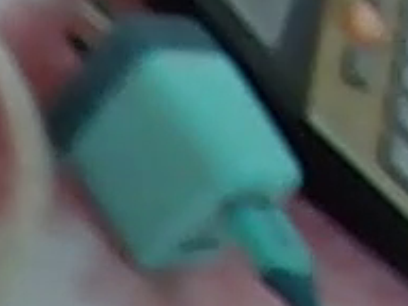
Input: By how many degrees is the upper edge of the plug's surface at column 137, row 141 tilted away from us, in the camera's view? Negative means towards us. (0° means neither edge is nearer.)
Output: 1
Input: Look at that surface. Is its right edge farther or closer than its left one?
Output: Closer.
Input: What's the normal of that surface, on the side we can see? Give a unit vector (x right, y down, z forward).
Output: x=-0.72, y=-0.02, z=-0.70
